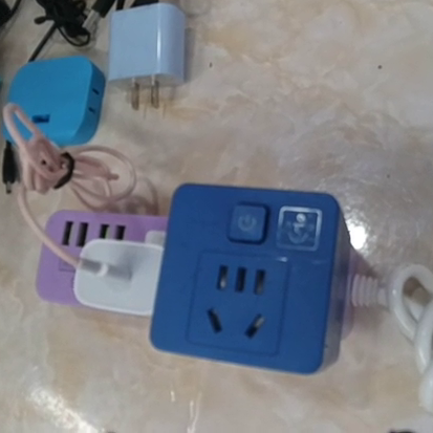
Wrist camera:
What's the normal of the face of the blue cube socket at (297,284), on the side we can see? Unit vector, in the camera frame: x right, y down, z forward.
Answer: [-0.31, -0.22, -0.92]
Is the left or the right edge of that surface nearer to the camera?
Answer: The right edge
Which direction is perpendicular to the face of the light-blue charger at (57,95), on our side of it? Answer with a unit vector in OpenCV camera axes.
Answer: [-0.33, -0.21, -0.92]
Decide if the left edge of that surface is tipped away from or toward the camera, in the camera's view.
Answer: Away
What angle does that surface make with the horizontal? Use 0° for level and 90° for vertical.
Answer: 1 degree
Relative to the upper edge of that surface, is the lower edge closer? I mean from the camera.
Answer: Yes
